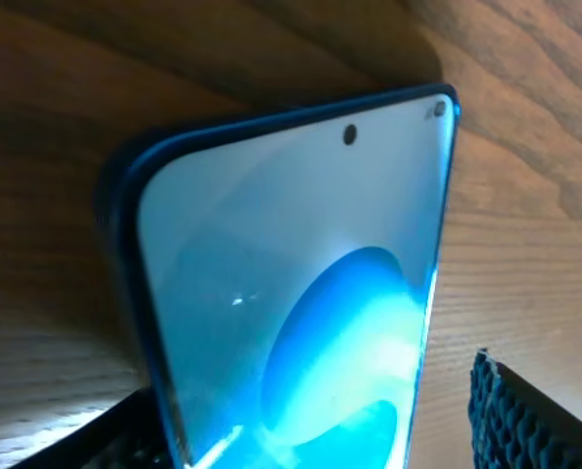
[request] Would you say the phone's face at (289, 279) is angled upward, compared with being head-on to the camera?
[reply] no
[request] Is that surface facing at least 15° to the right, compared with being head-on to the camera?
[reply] yes
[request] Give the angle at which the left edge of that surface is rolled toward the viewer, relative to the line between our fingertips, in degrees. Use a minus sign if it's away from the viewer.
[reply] 38
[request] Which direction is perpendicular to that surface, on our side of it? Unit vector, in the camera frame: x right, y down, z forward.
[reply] x=0.52, y=0.34, z=-0.78
